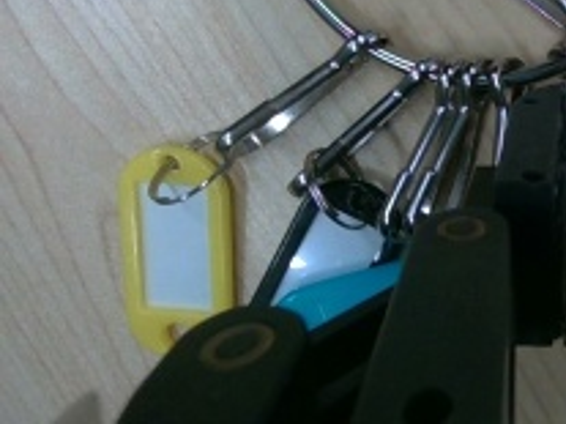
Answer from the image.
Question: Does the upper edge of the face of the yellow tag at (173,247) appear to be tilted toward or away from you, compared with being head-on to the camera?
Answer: Toward

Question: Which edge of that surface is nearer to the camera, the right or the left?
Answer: Right

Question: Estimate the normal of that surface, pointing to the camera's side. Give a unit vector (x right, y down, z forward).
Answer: (-0.39, 0.34, -0.86)

